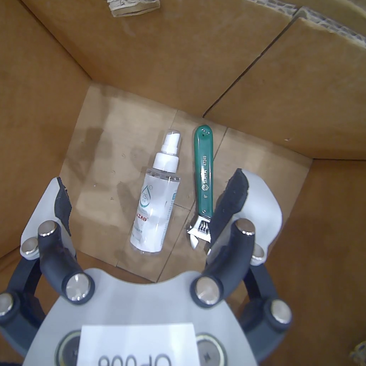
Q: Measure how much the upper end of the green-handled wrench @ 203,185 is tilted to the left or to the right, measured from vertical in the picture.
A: To the right by 1 degree.
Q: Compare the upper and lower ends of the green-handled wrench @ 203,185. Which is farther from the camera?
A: The lower end.
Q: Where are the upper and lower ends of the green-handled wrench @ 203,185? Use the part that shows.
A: 203,125 and 202,249
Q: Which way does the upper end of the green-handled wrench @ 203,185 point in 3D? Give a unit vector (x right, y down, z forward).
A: x=0.00, y=-0.99, z=-0.14
